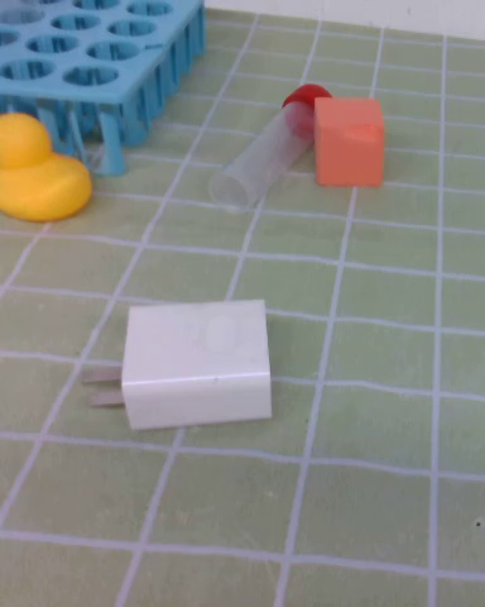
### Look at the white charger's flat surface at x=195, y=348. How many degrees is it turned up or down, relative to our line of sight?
Up by 44 degrees.

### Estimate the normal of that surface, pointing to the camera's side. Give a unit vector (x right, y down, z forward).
[-0.03, -0.73, -0.68]

